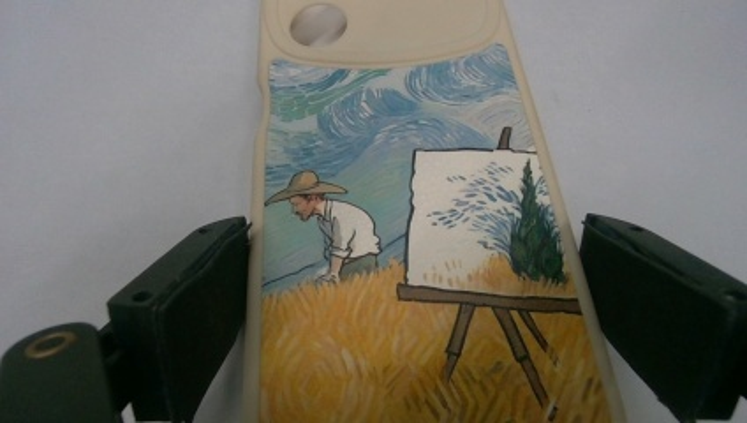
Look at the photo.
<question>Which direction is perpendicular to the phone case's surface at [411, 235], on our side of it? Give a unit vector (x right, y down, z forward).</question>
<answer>x=-0.05, y=-0.44, z=-0.90</answer>
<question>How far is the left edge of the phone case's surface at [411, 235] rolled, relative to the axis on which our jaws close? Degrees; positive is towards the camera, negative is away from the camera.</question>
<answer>-2</answer>
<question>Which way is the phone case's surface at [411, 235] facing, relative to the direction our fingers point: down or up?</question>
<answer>Up.</answer>
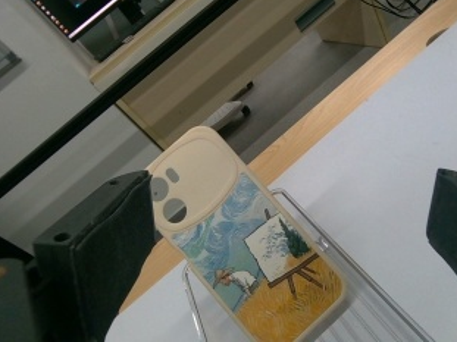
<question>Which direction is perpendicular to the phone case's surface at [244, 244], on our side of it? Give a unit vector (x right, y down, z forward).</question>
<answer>x=-0.14, y=-0.11, z=-0.98</answer>
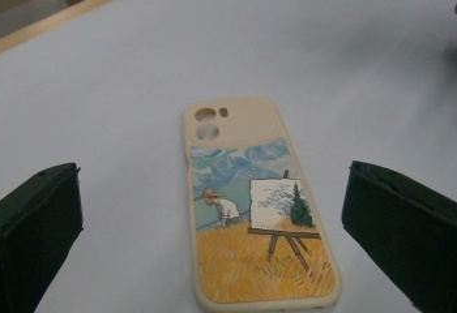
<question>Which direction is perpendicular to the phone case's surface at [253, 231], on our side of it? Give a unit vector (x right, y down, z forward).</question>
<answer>x=0.01, y=-0.63, z=-0.78</answer>
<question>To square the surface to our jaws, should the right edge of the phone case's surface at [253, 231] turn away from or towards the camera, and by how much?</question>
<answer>Turn it away from the camera by 7°.</answer>
